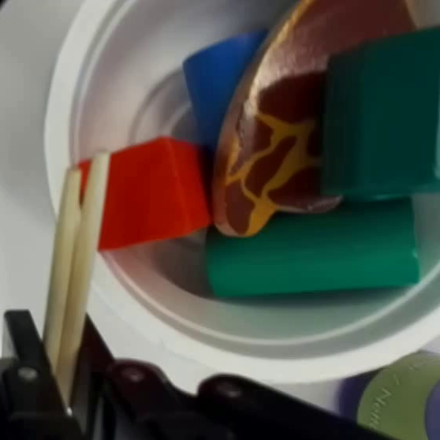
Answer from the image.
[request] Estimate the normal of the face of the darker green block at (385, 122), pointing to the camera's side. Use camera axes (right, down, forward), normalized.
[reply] [-0.45, 0.02, -0.89]
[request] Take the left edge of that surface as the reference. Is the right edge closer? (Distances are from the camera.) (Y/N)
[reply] Y
